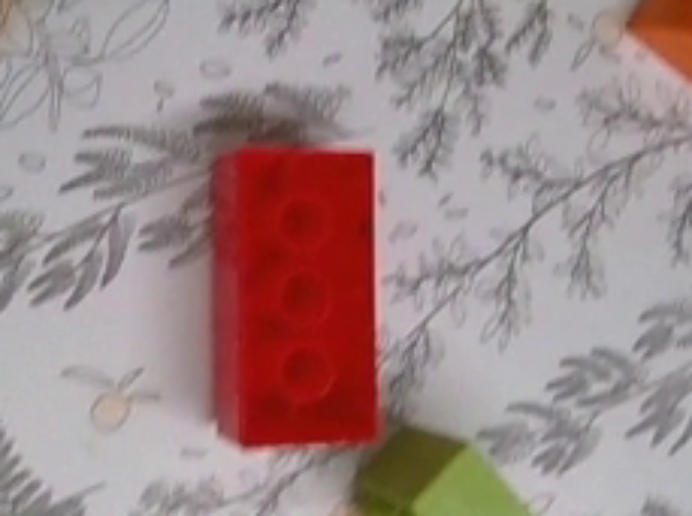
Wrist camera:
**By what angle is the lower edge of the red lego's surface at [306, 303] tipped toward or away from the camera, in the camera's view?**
2 degrees away

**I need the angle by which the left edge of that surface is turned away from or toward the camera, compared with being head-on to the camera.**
18 degrees toward

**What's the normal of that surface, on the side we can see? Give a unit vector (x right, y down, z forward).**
(0.35, -0.01, -0.94)

